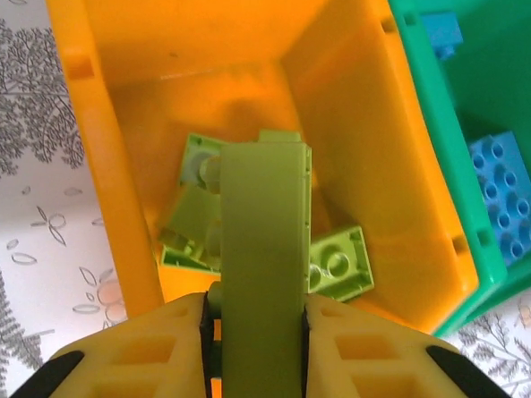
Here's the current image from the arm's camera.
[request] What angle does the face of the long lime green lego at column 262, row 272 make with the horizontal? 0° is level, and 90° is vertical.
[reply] 20°
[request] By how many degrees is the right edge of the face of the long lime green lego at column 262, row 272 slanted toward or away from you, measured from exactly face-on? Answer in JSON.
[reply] {"direction": "none", "degrees": 0}
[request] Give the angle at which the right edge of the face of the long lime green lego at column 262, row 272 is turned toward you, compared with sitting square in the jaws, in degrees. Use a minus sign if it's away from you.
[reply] 2
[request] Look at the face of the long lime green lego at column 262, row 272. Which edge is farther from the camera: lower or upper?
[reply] Lower
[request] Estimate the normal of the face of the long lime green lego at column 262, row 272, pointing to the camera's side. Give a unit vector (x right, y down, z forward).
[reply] x=0.01, y=0.08, z=-1.00
